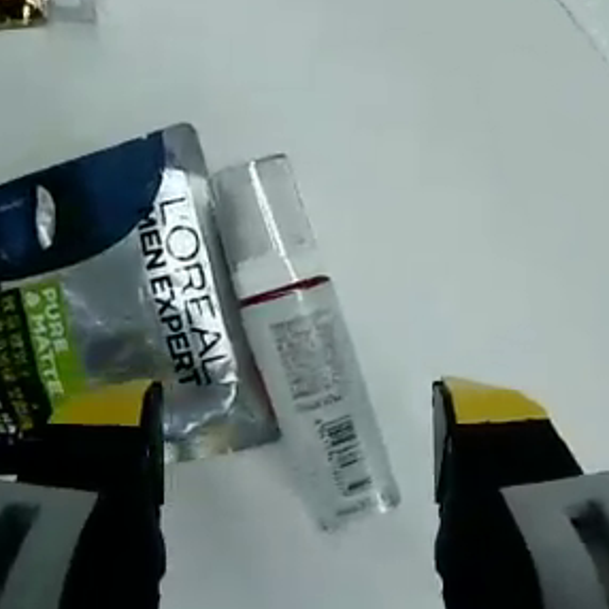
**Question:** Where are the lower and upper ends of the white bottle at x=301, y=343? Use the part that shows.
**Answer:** x=363, y=518 and x=244, y=163

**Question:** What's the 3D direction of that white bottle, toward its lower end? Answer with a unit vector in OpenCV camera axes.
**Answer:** [0.31, 0.95, 0.02]

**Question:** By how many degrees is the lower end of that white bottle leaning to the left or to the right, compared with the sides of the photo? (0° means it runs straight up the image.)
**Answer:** To the right by 19 degrees.

